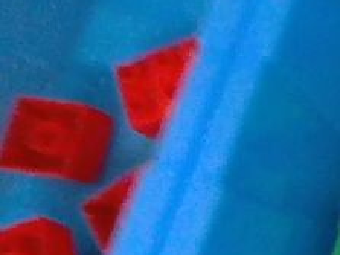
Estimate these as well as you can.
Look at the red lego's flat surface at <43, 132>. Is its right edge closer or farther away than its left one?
Closer
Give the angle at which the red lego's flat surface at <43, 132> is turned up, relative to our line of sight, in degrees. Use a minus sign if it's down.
15
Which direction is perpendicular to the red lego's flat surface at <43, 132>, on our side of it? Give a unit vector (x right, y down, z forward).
x=-0.46, y=-0.22, z=-0.86
